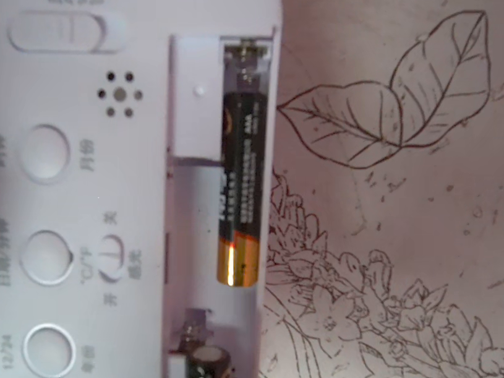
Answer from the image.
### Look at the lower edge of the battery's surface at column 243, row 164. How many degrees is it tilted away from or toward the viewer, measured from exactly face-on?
away from the viewer by 3°

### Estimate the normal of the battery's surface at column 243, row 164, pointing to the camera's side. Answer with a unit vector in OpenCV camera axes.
(0.01, 0.10, -1.00)

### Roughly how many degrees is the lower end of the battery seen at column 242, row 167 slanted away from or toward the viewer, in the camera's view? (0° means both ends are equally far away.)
away from the viewer by 3°

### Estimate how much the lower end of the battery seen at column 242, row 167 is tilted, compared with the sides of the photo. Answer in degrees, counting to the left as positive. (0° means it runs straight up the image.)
2

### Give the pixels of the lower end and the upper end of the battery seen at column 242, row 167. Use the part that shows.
column 239, row 286 and column 245, row 40

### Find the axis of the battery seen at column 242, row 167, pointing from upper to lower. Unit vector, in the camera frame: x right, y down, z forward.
(-0.03, 0.99, 0.10)

